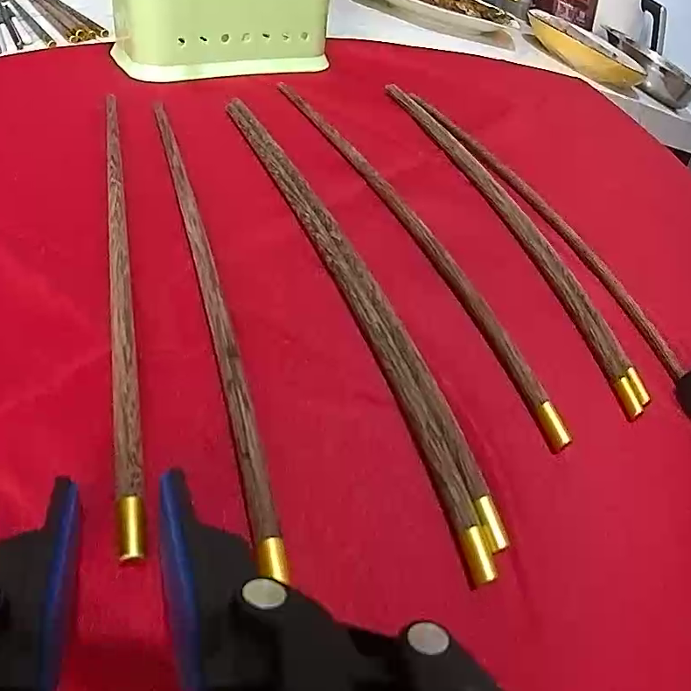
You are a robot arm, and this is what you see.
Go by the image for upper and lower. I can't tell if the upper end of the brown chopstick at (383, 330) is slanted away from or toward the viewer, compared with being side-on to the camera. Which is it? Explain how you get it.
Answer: Ends: upper (231, 101); lower (494, 579)
Axis, lower to upper (right, down, forward): (-0.38, -0.75, 0.55)
Result: Away from the viewer.
